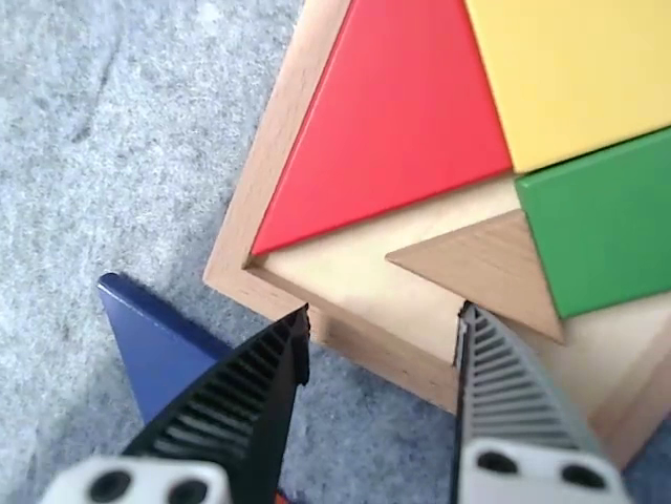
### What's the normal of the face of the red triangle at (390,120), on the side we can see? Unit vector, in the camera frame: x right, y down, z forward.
[-0.21, 0.24, -0.95]

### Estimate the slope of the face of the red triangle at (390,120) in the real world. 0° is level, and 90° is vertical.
1 deg

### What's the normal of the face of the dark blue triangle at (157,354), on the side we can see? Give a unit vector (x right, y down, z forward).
[-0.20, 0.24, -0.95]

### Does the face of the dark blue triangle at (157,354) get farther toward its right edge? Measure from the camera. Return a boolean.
false

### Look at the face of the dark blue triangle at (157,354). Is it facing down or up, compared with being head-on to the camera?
down

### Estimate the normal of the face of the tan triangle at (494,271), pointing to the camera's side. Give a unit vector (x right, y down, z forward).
[-0.20, 0.25, -0.95]

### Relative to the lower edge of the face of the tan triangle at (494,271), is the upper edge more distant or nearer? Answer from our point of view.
nearer

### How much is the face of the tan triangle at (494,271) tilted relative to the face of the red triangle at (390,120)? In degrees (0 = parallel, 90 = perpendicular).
1 deg

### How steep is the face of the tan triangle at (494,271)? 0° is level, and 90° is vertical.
1 deg

